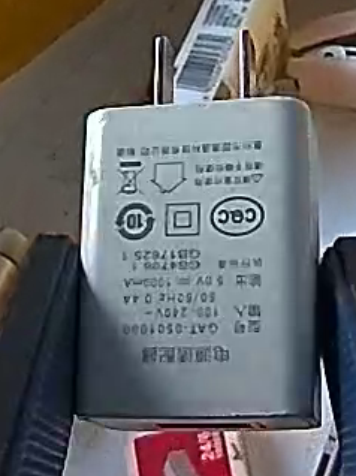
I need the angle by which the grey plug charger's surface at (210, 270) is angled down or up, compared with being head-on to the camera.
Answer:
12° up
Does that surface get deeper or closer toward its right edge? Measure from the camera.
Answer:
Closer
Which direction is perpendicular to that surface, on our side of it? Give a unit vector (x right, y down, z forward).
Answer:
[-0.23, -0.24, -0.94]
